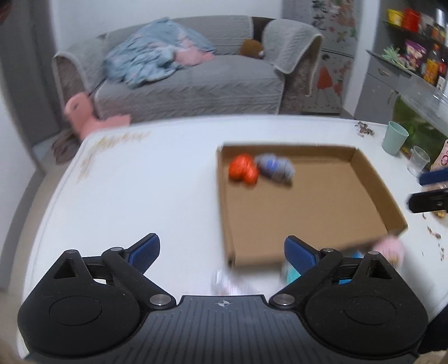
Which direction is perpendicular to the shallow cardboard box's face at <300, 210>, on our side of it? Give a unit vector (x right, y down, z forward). (0.01, -0.69, -0.72)
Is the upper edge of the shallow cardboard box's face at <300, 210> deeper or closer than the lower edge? deeper
